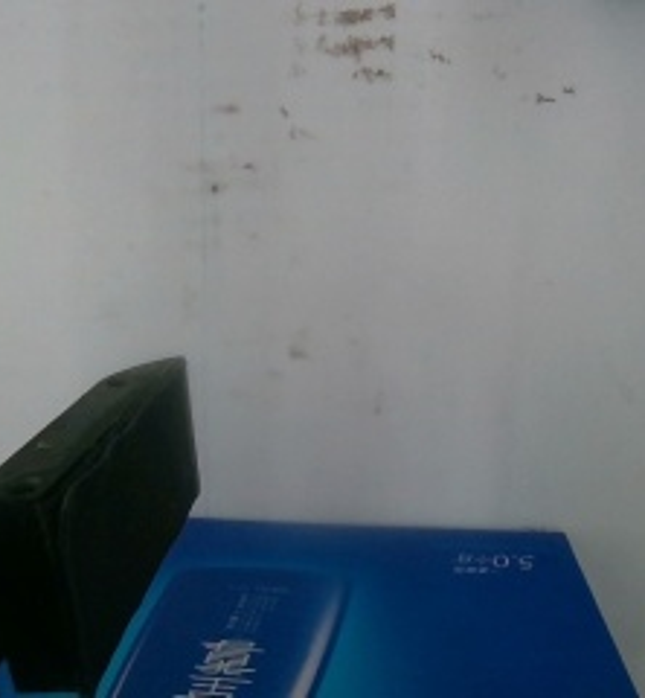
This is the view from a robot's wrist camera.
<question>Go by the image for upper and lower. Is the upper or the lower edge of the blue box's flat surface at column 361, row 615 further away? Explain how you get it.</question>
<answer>Normal (right, down, forward): (0.01, -0.98, -0.21)
Result: the upper edge</answer>
